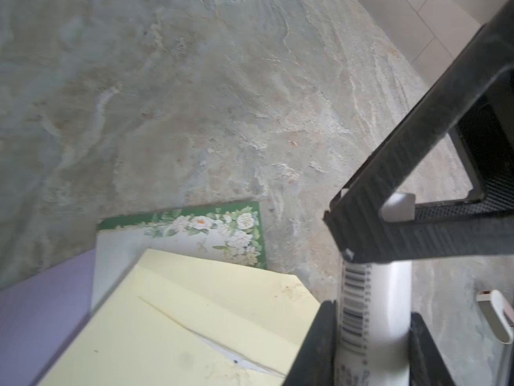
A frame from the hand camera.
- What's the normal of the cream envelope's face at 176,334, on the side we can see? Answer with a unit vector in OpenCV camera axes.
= (0.15, -0.29, -0.94)
